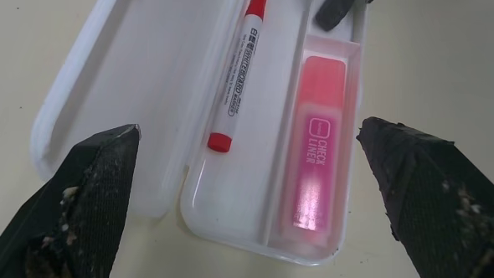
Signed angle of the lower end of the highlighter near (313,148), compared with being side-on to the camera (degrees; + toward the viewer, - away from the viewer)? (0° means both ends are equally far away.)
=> 17
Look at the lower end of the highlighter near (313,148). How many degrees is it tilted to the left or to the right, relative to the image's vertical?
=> To the left by 7 deg.
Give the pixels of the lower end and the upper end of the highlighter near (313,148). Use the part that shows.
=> (301,243) and (324,57)
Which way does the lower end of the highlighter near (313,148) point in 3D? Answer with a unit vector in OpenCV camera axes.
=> (-0.19, 0.95, -0.26)
